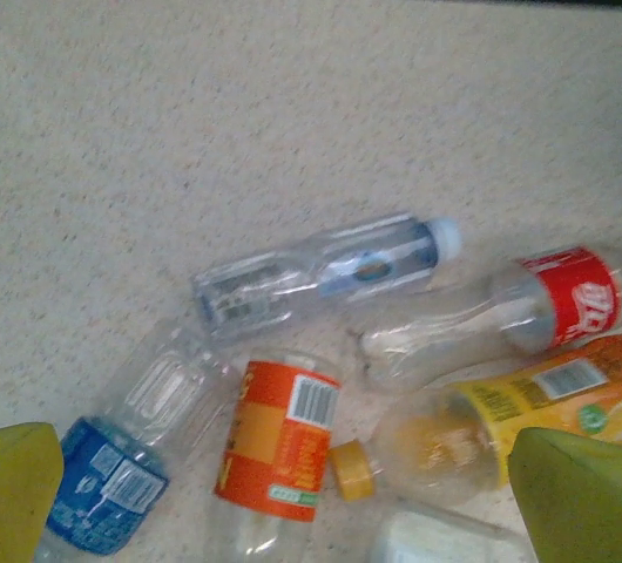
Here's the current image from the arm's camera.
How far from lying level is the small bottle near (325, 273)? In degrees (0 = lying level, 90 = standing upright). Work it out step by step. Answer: Ends: left (199, 311); right (458, 233)
Axis, right to left (right, down, forward): (-0.92, 0.28, -0.26)
Up: (0.08, -0.39, -0.92)
Result: 3 degrees.
